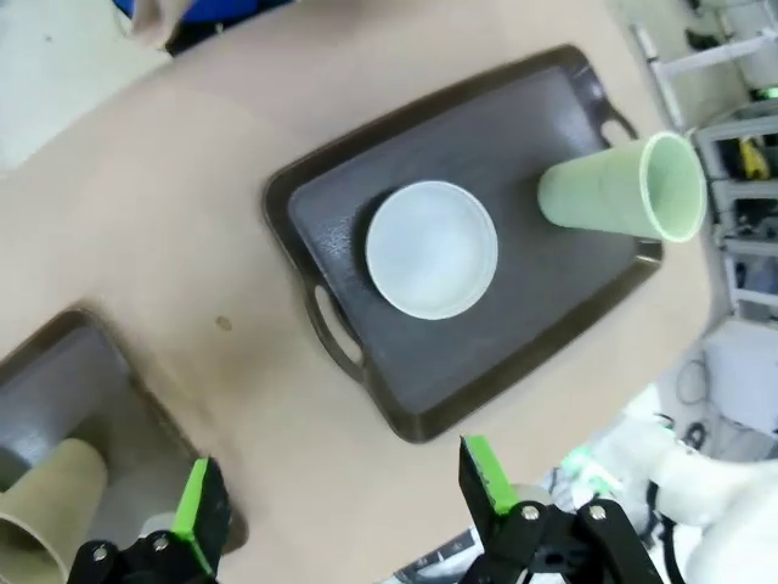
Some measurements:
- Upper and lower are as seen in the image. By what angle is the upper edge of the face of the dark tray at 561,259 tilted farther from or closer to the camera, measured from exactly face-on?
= 4 degrees closer
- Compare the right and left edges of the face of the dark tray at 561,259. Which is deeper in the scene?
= right
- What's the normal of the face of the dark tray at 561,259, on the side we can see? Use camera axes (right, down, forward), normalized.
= [0.25, 0.11, -0.96]
